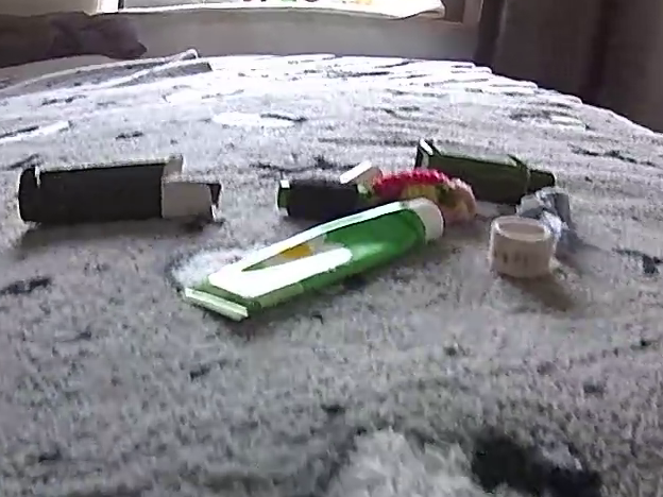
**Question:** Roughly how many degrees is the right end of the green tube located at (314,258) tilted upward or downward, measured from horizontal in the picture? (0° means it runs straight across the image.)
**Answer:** 22 degrees upward.

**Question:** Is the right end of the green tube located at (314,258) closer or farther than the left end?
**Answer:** Farther.

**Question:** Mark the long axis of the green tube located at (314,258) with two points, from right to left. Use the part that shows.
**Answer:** (441,212) and (191,312)

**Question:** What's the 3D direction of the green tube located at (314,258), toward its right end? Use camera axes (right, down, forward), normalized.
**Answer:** [0.69, -0.27, 0.67]

